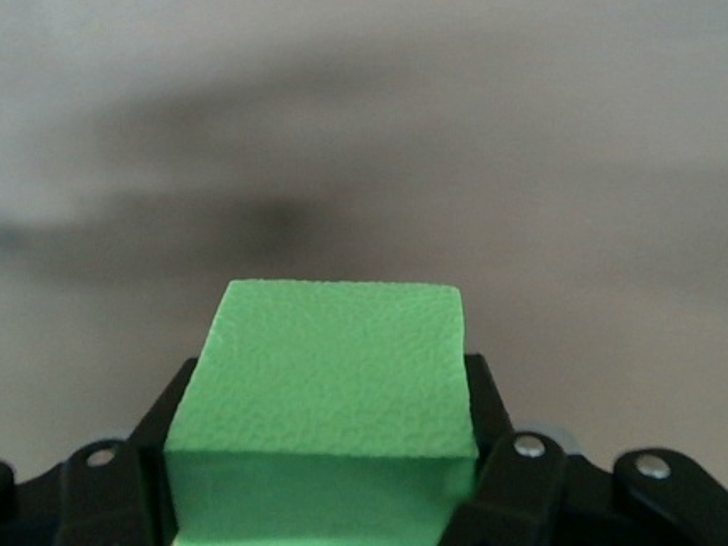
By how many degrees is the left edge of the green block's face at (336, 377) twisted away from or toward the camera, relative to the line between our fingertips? 0°.
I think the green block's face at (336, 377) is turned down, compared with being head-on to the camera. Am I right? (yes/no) No.
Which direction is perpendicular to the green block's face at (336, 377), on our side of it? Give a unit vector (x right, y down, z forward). (-0.02, -0.86, -0.51)
